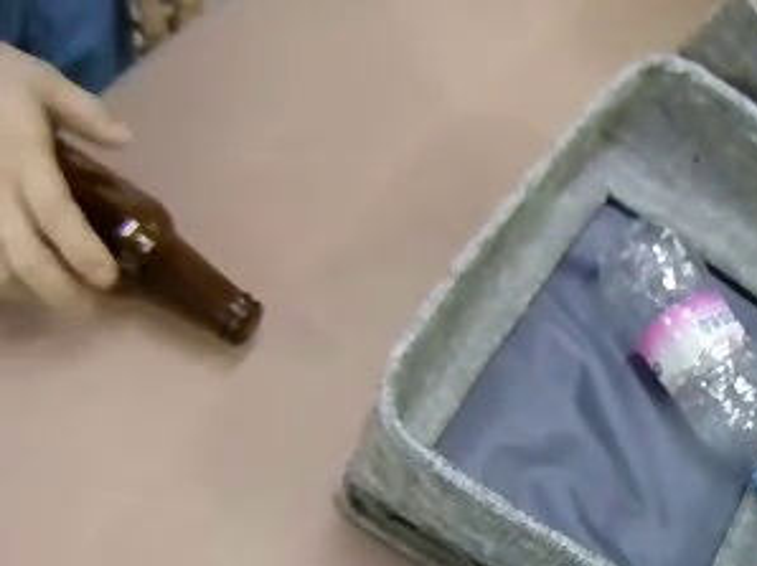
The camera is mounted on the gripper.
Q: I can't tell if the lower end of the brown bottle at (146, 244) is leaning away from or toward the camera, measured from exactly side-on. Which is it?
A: toward
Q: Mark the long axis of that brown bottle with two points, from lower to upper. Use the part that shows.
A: (244, 342) and (54, 146)
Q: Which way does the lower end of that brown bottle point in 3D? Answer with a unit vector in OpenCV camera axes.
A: (0.71, 0.66, -0.26)
